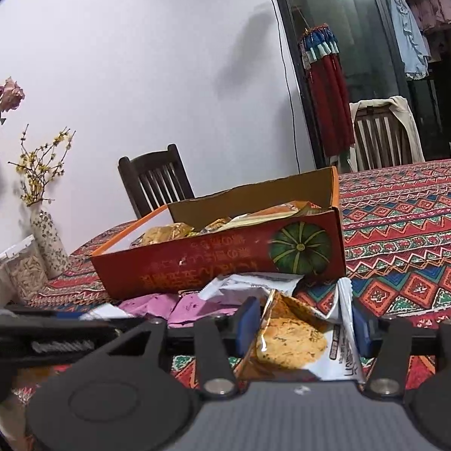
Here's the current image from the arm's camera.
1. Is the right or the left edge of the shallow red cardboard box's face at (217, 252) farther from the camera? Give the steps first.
Normal (right, down, forward): [-0.33, 0.40, -0.86]
Result: left
